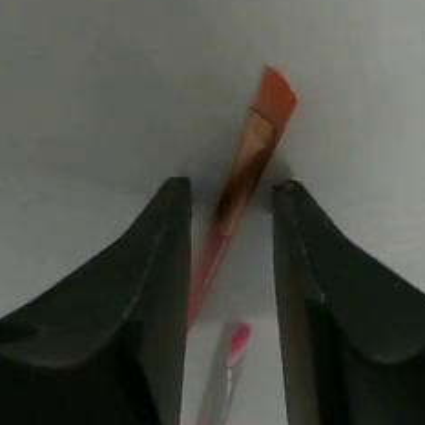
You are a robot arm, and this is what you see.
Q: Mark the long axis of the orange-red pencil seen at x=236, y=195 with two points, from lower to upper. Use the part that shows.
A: x=183, y=322 and x=287, y=73
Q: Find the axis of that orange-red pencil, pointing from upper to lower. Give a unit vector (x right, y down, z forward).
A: [-0.28, 0.71, 0.65]
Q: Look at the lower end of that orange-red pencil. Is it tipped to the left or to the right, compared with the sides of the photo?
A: to the left
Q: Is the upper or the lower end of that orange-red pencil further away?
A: the lower end
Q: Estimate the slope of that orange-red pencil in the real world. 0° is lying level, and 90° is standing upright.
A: 1 deg
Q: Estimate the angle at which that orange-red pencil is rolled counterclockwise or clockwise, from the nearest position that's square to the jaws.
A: clockwise by 19 deg
